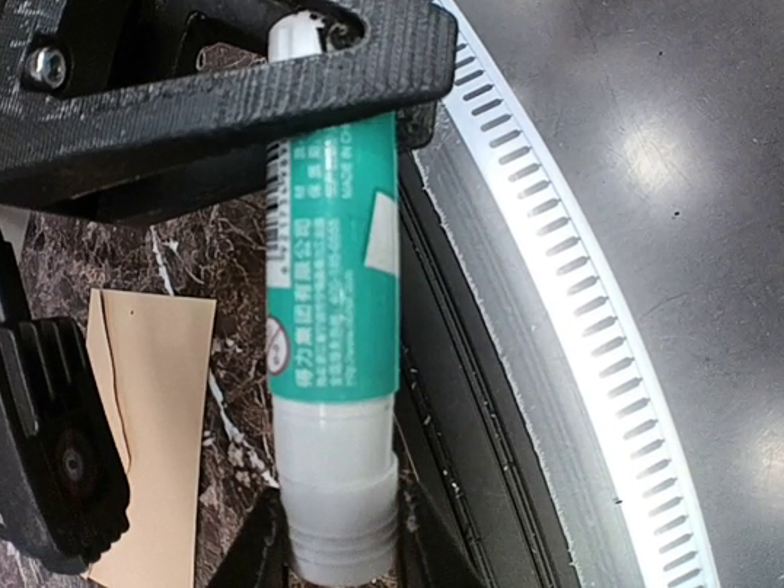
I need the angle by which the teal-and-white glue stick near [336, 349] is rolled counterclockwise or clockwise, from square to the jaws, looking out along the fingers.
0 deg

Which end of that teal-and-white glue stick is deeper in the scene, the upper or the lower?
lower

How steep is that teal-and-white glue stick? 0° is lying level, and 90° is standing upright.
14 deg

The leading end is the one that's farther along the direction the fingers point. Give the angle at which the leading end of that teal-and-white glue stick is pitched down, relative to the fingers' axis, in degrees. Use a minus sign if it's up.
-66

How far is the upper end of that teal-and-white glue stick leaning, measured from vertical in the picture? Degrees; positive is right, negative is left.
-1

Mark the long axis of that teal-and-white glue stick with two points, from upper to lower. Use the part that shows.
[332, 114] and [341, 584]

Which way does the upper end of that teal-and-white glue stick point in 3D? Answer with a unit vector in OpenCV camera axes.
(-0.01, -0.99, -0.10)

